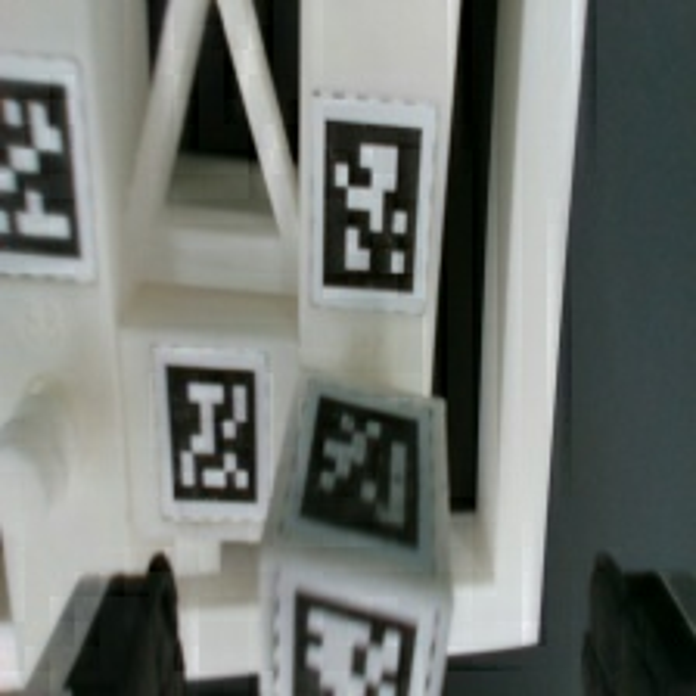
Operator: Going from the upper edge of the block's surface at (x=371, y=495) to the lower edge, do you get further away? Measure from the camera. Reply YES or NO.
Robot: NO
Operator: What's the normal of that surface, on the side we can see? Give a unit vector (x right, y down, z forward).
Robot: x=0.07, y=-0.81, z=-0.58
